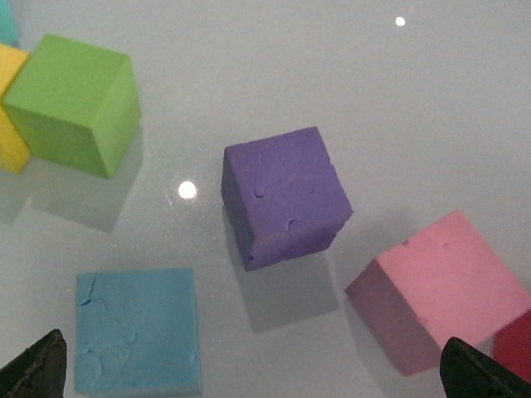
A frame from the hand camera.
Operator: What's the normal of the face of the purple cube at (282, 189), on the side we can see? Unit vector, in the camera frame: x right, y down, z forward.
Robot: (0.11, -0.41, -0.91)
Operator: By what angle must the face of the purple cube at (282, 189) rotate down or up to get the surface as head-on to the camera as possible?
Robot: turn it down by 26 degrees
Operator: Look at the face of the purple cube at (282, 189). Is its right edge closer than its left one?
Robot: no
